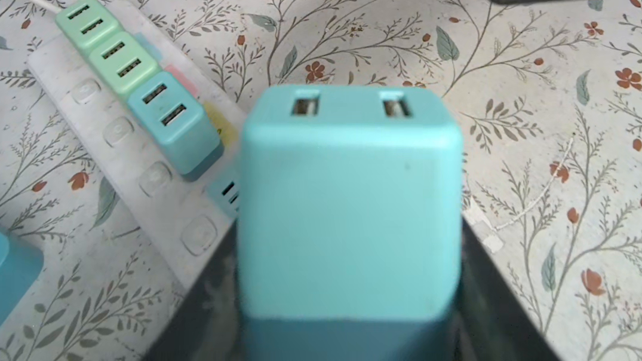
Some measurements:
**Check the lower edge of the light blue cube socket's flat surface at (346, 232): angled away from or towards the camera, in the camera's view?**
Away from the camera.

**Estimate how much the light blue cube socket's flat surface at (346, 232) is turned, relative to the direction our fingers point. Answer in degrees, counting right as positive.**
0

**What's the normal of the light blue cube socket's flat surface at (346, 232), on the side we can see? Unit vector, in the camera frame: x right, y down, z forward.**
x=-0.05, y=0.44, z=-0.89

